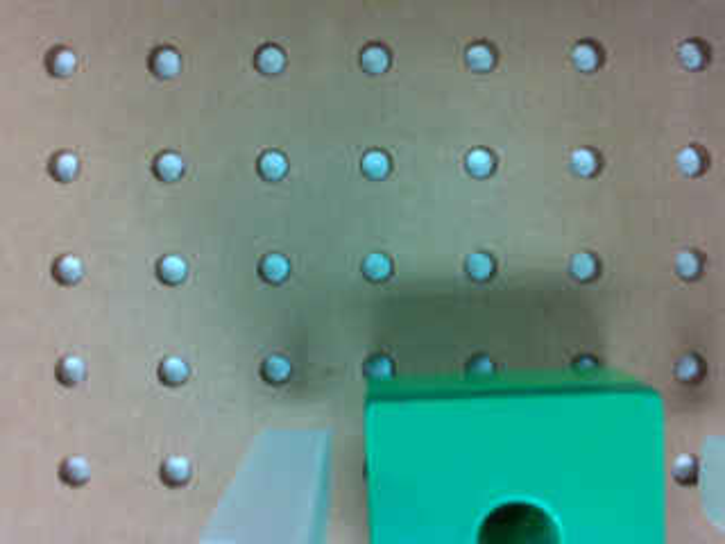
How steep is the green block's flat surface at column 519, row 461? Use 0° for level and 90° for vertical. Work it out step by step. Normal (right, down, forward): [-0.01, 0.04, -1.00]
Up: [-0.01, 0.06, -1.00]
Result: 1°
